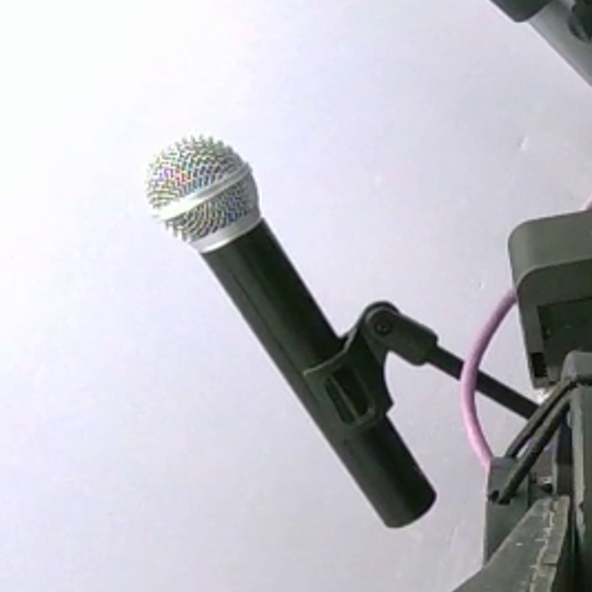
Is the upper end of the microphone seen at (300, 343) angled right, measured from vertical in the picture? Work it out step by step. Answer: Ends: upper (172, 145); lower (415, 520)
Result: No
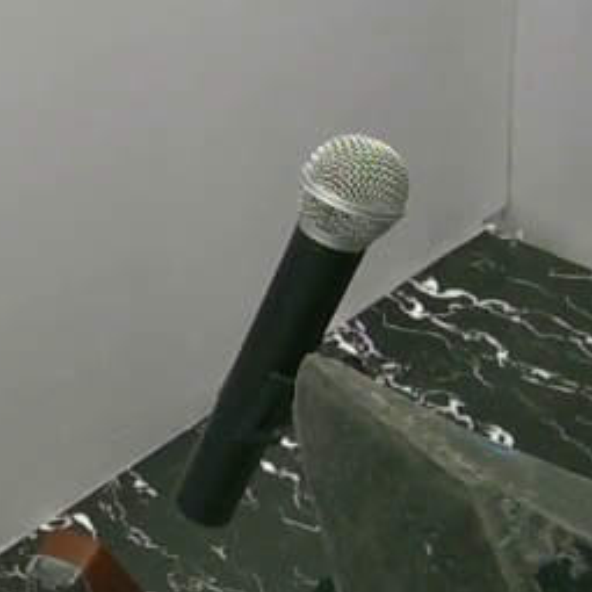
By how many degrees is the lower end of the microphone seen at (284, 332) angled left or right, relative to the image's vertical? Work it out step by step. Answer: Ends: lower (194, 521); upper (375, 139)
Result: 25° left
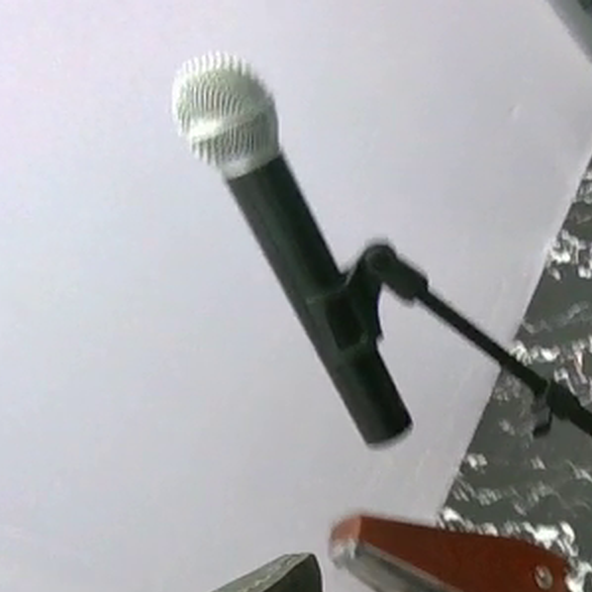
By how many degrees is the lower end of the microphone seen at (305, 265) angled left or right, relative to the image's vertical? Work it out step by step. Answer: Ends: lower (398, 437); upper (195, 60)
Result: 28° right
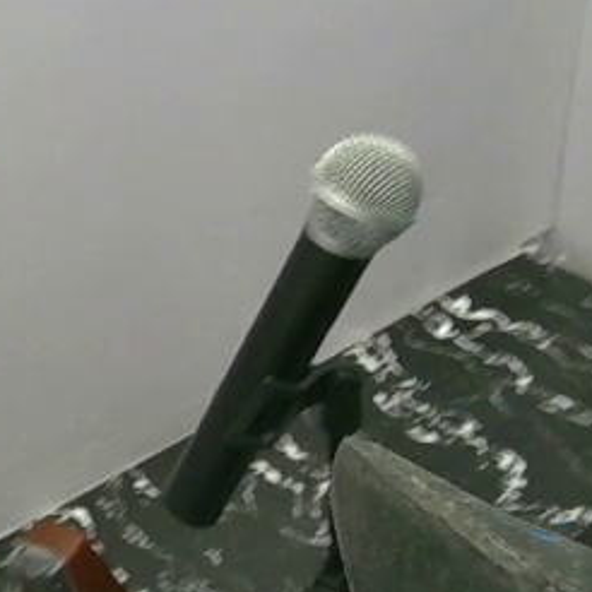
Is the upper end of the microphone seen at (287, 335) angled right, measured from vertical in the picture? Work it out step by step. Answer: Ends: upper (395, 140); lower (183, 522)
Result: Yes
